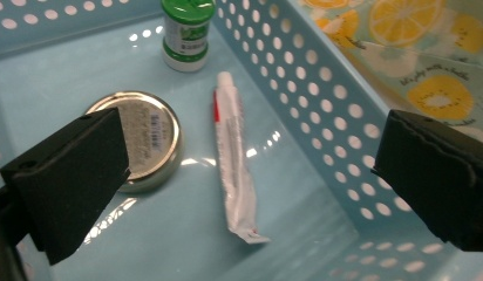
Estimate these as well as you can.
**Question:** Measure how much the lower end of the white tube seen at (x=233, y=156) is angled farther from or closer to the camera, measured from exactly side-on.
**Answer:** Closer to the camera by 24°

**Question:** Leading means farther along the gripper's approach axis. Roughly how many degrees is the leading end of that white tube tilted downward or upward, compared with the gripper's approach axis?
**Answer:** Upward by 47°

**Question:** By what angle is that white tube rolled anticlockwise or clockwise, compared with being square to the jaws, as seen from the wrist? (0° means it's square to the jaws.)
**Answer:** Anticlockwise by 10°

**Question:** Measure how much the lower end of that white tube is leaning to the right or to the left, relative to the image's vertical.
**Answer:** To the right by 7°

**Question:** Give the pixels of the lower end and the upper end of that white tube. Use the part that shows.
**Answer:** (x=244, y=245) and (x=222, y=72)

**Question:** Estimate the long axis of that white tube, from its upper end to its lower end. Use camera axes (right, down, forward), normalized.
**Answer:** x=0.13, y=0.90, z=-0.42

